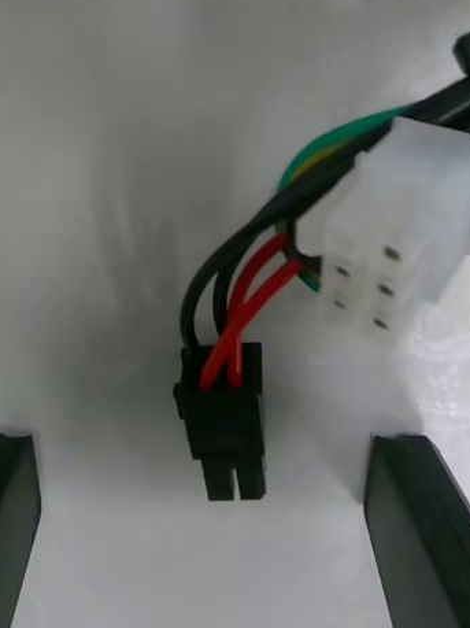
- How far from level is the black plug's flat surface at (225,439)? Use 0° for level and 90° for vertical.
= 4 degrees
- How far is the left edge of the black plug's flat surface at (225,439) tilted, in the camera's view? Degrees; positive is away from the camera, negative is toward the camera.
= 1
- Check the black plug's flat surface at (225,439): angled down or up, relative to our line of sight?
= Down
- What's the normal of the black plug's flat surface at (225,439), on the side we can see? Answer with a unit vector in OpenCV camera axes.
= [0.01, 0.54, -0.84]
